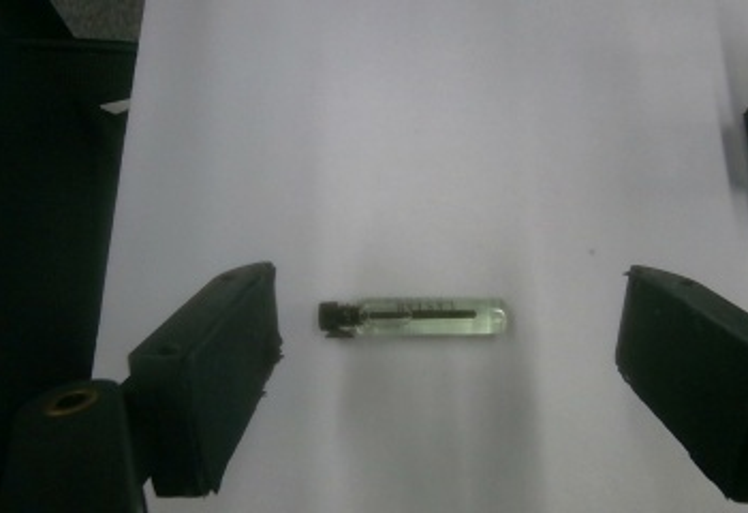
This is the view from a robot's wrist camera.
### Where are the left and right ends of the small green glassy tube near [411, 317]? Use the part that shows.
[319, 319] and [504, 315]

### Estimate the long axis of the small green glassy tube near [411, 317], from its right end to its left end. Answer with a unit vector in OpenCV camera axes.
(-1.00, 0.01, -0.03)

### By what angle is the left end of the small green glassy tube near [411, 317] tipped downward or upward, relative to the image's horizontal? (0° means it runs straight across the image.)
1° downward

